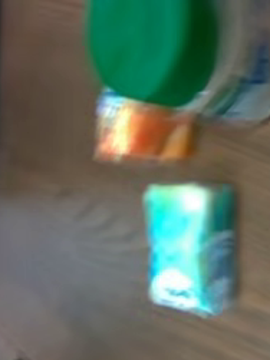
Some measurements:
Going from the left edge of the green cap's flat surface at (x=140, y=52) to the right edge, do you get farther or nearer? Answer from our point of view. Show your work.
Normal (right, down, forward): (-0.75, 0.01, -0.66)
Result: Nearer

